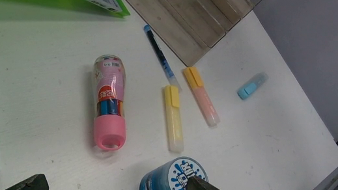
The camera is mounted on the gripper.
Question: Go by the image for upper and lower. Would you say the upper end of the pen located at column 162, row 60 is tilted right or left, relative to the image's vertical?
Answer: left

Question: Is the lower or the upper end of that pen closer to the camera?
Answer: lower

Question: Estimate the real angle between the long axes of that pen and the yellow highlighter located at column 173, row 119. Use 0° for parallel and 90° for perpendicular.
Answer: 23°

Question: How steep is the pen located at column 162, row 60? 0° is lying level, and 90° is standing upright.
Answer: 1°

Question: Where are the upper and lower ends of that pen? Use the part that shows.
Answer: column 145, row 25 and column 178, row 92

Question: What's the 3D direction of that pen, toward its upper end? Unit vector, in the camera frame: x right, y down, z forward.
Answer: x=-0.44, y=-0.86, z=0.25

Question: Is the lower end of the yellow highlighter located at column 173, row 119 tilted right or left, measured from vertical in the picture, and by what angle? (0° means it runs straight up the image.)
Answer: right by 5°

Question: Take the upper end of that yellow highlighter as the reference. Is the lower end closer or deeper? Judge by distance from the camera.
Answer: closer

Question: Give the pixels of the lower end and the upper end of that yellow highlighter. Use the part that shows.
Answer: column 176, row 152 and column 170, row 85

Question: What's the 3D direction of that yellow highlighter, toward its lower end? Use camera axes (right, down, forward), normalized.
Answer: x=0.09, y=0.90, z=-0.43

